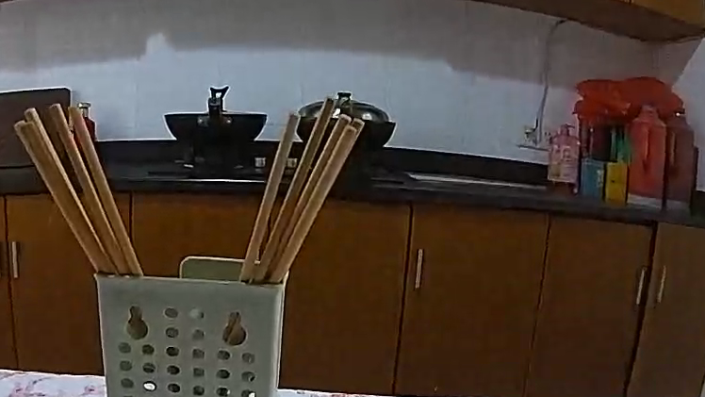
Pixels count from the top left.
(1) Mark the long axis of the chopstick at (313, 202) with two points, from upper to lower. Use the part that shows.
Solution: (353, 117) and (273, 286)
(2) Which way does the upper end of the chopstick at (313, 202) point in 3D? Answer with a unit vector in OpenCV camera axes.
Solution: (0.42, -0.81, -0.40)
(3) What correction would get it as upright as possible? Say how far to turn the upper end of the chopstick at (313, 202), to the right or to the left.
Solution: turn it to the left by 21°
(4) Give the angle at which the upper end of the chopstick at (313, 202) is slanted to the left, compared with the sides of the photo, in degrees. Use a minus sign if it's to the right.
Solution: -25
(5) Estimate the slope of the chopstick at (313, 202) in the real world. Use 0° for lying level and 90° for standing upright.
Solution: 61°
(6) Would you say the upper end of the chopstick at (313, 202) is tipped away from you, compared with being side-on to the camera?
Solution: nope
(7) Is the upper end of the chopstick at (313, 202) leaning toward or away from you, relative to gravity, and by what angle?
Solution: toward me by 22°
